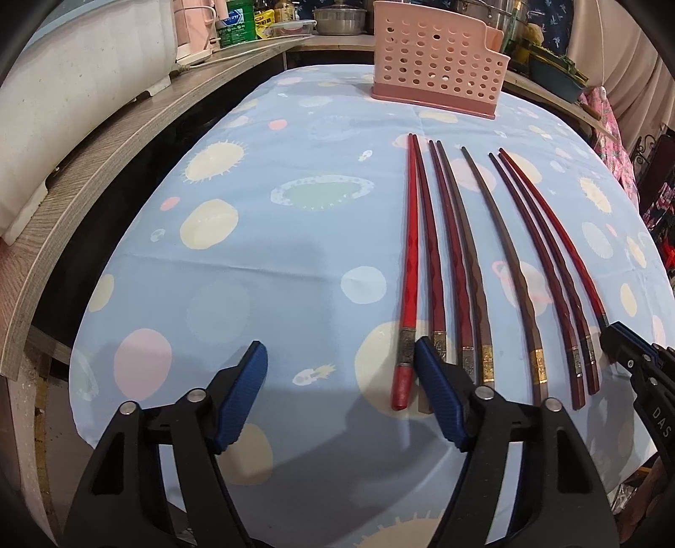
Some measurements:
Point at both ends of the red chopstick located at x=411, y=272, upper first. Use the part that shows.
x=410, y=133 and x=397, y=410

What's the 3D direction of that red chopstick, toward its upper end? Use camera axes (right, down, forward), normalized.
[0.19, -0.84, 0.51]

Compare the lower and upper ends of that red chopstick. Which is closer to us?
The lower end

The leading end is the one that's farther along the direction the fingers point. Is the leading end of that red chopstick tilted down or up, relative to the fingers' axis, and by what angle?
43 degrees up

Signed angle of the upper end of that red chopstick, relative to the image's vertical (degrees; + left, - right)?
-3

